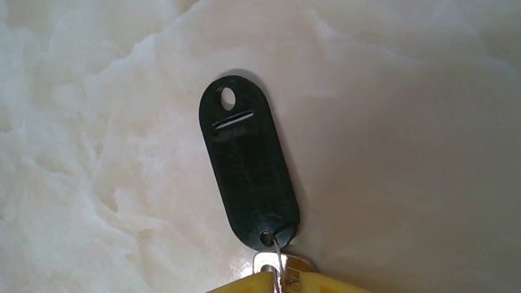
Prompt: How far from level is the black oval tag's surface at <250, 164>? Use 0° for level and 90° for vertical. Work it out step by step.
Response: Normal (right, down, forward): x=-0.50, y=0.11, z=-0.86
Up: x=-0.51, y=0.14, z=-0.85
Result: 2°

